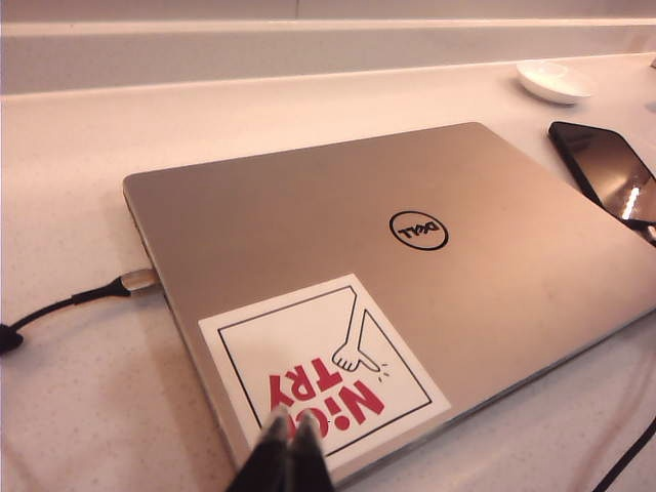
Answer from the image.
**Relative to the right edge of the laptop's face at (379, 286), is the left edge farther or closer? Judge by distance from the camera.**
closer

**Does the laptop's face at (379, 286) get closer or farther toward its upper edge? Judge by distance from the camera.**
farther

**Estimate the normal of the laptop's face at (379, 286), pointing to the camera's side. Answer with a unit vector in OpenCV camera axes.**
(0.15, -0.73, -0.67)

